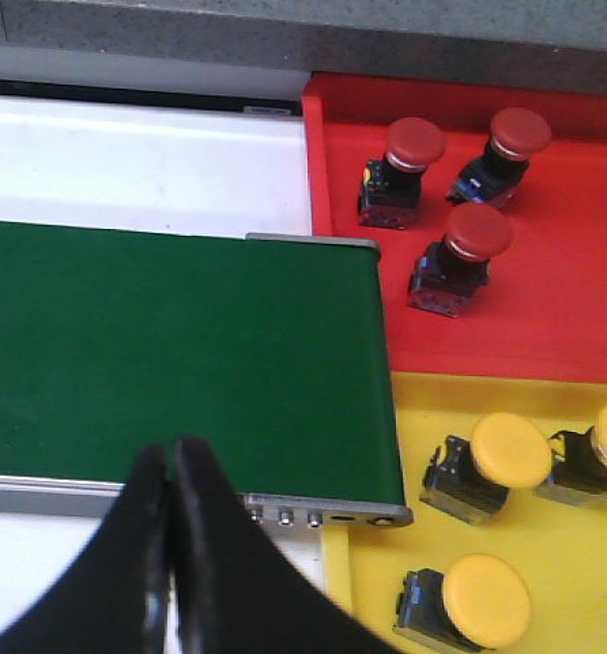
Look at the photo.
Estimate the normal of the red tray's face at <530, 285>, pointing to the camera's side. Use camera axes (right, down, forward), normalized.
x=0.21, y=-0.49, z=-0.85
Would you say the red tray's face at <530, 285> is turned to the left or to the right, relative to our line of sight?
Right
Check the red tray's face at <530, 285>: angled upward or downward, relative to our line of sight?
Up
